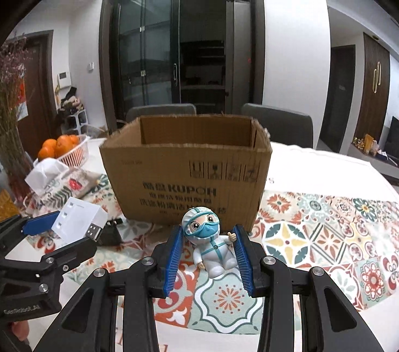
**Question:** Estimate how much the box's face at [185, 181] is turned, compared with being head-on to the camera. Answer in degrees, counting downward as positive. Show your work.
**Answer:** Normal (right, down, forward): (-0.17, 0.57, -0.80)
Result: 38

